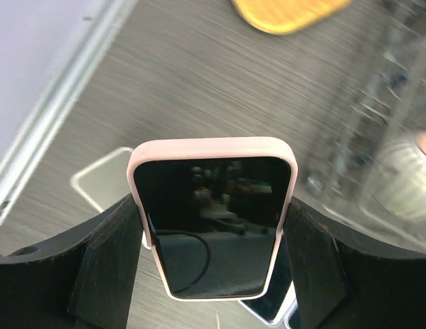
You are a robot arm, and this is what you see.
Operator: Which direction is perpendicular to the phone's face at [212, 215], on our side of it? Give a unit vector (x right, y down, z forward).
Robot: x=0.00, y=0.61, z=-0.79
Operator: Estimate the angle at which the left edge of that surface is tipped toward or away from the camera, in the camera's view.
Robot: 0 degrees.
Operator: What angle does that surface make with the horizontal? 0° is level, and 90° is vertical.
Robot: 43 degrees.
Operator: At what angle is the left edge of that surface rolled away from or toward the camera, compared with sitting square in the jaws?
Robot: 0 degrees.
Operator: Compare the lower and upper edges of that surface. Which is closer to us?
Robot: The upper edge.
